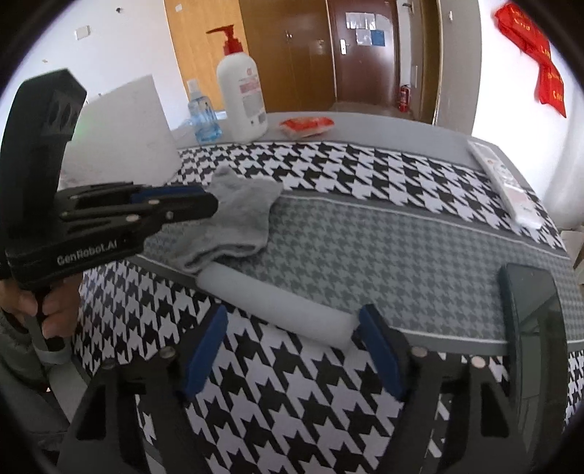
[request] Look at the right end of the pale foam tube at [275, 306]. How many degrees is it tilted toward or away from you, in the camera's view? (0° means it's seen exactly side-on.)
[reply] 25° toward.
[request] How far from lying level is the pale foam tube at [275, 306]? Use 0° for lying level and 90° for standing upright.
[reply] 1°.
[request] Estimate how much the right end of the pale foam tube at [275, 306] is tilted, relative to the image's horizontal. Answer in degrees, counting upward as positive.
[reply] -22
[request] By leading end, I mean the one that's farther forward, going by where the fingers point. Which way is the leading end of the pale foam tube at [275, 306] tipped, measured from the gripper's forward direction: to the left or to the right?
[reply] Left.
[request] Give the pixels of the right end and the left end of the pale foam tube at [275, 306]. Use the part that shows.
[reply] [354, 335] and [199, 271]
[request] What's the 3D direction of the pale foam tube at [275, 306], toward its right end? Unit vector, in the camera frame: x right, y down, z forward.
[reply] x=0.89, y=0.24, z=-0.40
